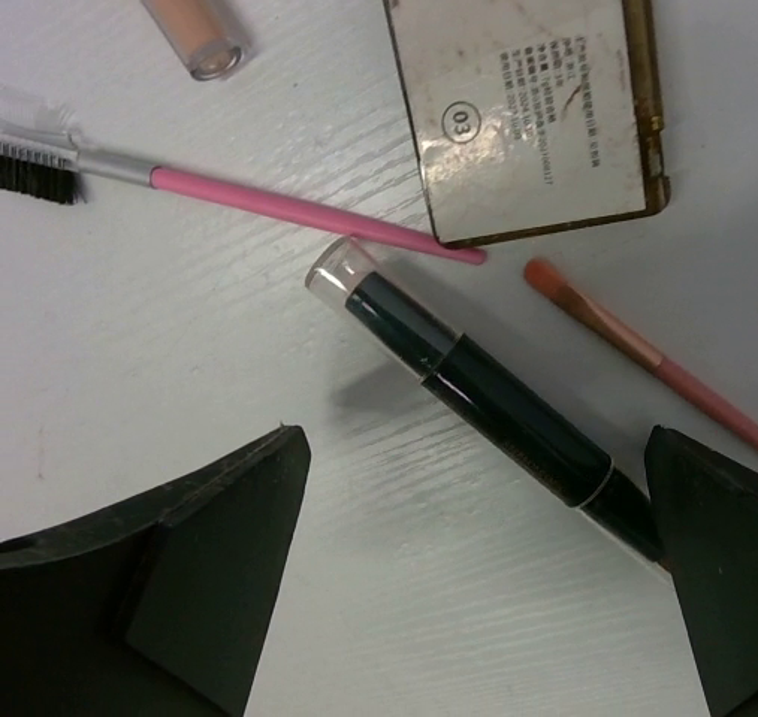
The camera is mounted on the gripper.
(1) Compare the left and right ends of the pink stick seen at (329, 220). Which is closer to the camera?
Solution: right
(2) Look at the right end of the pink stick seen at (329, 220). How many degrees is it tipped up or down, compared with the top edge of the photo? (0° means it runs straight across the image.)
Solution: 14 degrees down
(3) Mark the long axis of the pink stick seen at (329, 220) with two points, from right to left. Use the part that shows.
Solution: (485, 259) and (151, 175)
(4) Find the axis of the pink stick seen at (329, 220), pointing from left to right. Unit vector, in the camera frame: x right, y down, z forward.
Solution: [0.94, 0.25, -0.21]
